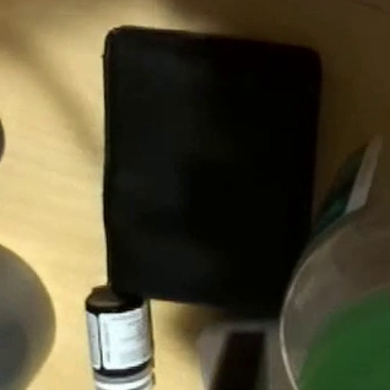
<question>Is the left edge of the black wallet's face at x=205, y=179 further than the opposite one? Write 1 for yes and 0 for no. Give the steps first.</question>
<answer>Normal (right, down, forward): (-0.23, 0.29, -0.93)
Result: 1</answer>
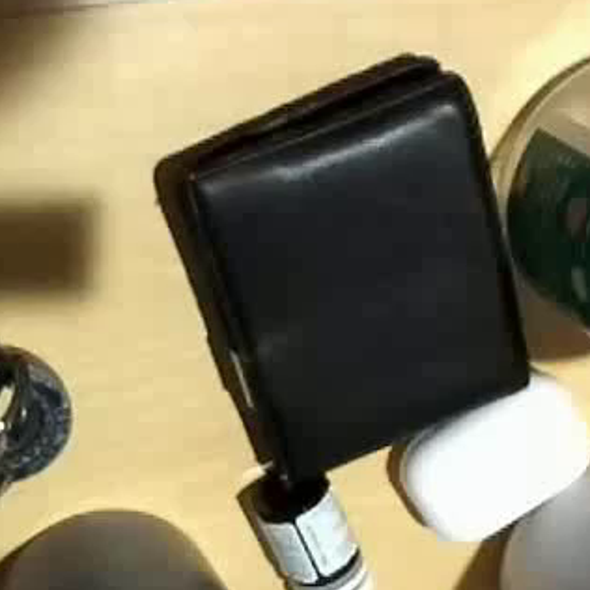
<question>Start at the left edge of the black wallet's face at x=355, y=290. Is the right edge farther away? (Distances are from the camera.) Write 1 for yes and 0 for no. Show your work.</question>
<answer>Normal (right, down, forward): (0.32, 0.39, -0.86)
Result: 1</answer>
